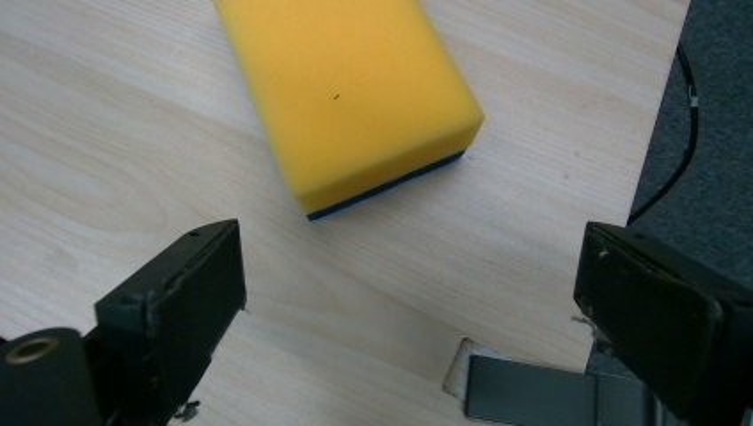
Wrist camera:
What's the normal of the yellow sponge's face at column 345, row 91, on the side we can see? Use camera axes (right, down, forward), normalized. (0.00, -0.26, -0.96)
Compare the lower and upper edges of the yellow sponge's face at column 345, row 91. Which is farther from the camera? The upper edge.
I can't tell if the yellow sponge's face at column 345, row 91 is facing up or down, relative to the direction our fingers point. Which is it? Up.
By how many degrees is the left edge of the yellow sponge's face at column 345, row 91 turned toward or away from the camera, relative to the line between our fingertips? Away from the camera by 1 degree.
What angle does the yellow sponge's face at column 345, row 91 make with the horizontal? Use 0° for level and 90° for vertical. 0 degrees.
